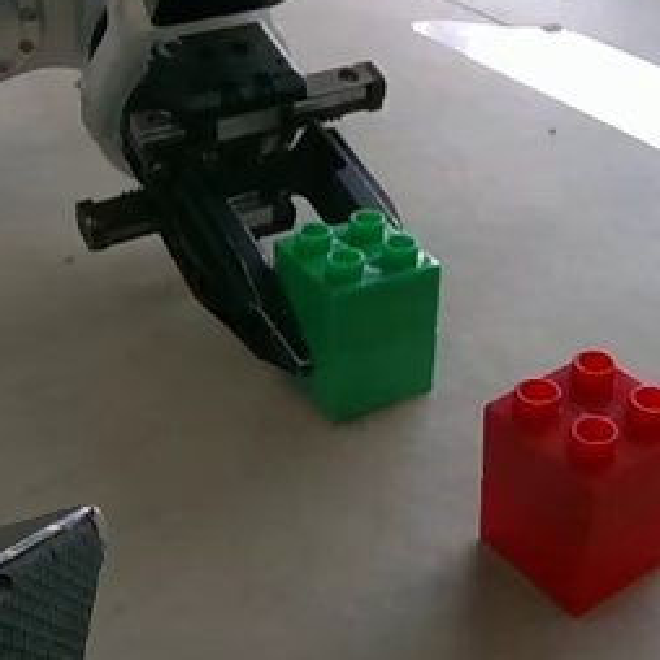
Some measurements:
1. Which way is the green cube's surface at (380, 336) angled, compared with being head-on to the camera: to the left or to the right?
right
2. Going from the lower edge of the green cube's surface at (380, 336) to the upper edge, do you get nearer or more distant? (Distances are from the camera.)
nearer
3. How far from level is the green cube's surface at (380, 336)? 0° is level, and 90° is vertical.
88 deg
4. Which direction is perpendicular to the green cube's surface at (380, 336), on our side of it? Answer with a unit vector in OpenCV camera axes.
x=0.38, y=0.47, z=-0.80
